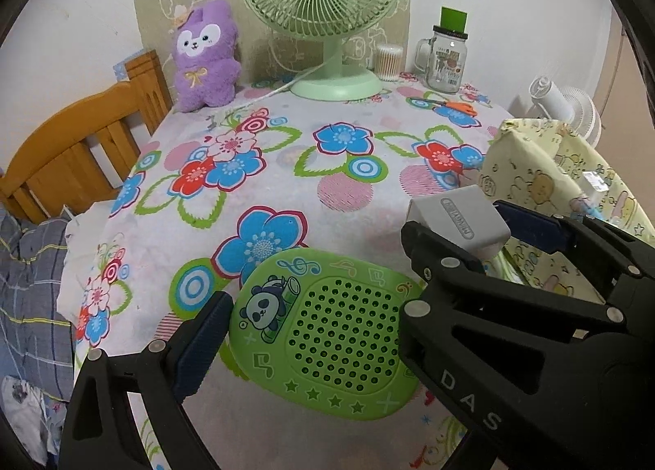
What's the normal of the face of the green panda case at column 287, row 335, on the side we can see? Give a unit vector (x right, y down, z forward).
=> x=-0.01, y=-0.53, z=-0.85
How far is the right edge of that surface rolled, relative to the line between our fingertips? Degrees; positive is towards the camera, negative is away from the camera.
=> 1
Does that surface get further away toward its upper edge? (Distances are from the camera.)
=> yep
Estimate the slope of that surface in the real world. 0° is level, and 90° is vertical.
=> 5 degrees
